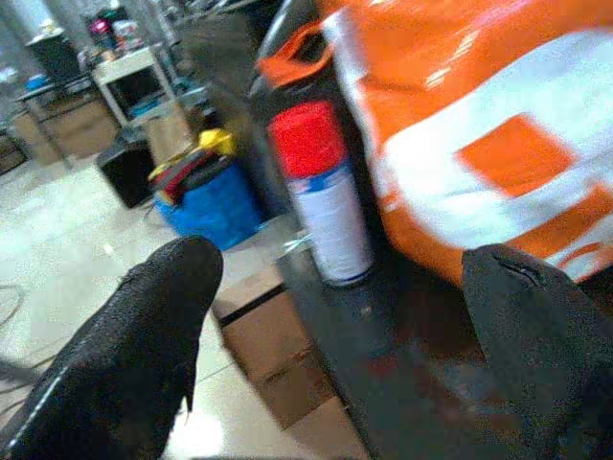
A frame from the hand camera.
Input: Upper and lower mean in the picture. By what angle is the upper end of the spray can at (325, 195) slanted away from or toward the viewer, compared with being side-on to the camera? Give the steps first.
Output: Ends: upper (297, 105); lower (352, 282)
Axis, lower to upper (right, down, forward): (-0.29, -0.80, -0.53)
Result: 30 deg toward
